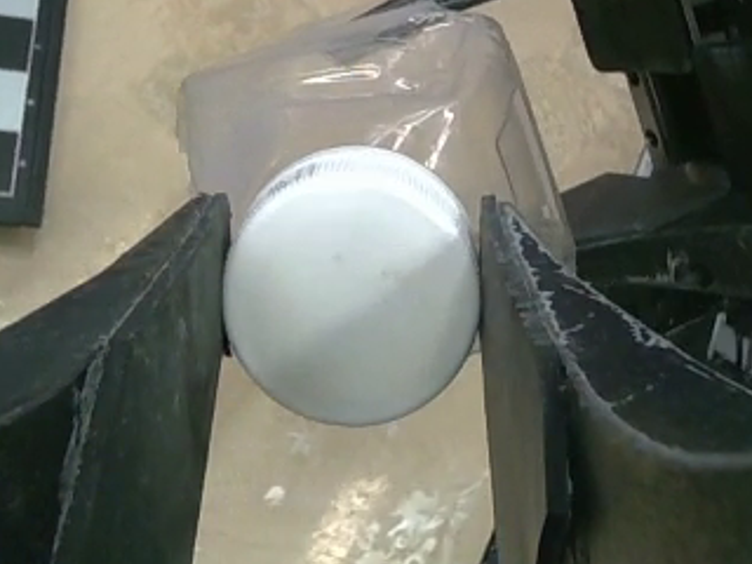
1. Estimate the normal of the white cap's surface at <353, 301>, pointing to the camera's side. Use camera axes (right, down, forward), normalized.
x=-0.03, y=0.29, z=-0.96
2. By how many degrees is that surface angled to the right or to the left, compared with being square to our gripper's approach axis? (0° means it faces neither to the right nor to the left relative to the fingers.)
2° left
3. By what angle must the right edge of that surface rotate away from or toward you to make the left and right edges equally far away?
turn it 3° away from me
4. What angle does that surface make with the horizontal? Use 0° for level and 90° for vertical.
43°
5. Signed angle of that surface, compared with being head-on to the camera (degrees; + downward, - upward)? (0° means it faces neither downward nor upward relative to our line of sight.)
18
